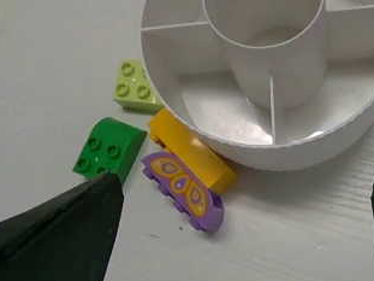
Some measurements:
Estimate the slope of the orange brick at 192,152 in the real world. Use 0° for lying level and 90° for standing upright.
0 degrees

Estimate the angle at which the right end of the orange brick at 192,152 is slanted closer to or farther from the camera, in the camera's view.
21 degrees closer

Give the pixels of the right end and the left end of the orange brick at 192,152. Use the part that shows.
230,186 and 152,117

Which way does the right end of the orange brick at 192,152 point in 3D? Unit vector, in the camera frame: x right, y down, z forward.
[0.69, 0.61, -0.38]

